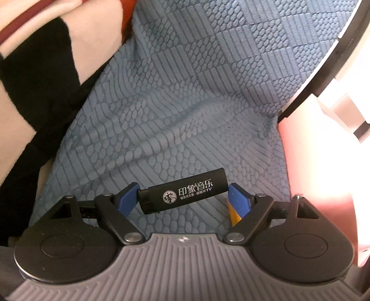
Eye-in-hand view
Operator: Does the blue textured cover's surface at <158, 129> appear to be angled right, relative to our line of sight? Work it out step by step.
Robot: Normal (right, down, forward): [0.38, -0.50, -0.78]
Result: yes
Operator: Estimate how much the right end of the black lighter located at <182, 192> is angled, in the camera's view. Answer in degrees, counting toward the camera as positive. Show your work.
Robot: Ends: right <227, 179>; left <138, 203>
Axis, left to right (right, down, forward): [0.96, -0.23, 0.18]
Result: -7
